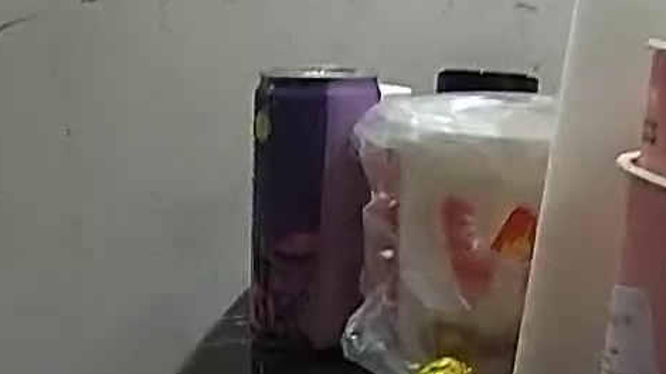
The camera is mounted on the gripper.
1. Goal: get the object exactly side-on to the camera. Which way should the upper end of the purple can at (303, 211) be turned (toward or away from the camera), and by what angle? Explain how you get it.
Ends: upper (313, 68); lower (296, 357)
Axis, lower to upper (right, down, forward): [0.05, -0.98, -0.20]
Result: turn it 14° away from the camera
